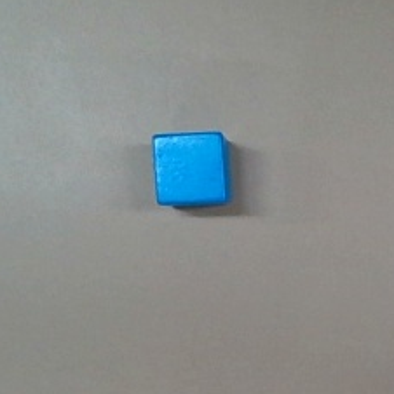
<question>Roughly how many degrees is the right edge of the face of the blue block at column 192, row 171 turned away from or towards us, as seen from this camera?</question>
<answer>Towards us by 7 degrees.</answer>
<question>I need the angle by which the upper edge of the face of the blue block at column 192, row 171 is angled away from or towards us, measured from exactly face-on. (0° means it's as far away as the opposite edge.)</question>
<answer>Away from us by 2 degrees.</answer>
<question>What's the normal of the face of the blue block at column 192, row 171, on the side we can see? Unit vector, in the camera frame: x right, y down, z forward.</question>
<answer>(-0.12, 0.00, -0.99)</answer>
